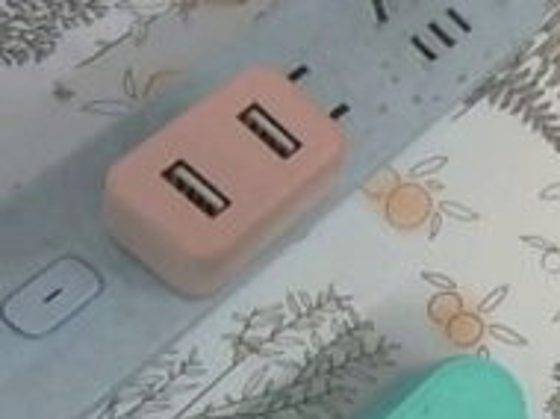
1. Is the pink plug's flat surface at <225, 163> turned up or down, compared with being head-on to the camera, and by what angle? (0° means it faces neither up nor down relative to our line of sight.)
Up by 15 degrees
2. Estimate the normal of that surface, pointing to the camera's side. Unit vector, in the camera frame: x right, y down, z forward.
[0.09, -0.22, -0.97]
